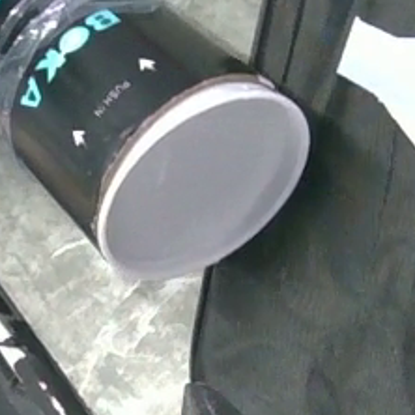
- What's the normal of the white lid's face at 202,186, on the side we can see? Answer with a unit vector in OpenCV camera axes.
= [0.51, 0.58, -0.63]
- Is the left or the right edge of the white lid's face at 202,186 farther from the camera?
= Right
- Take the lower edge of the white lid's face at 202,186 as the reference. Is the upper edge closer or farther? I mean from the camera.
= Closer
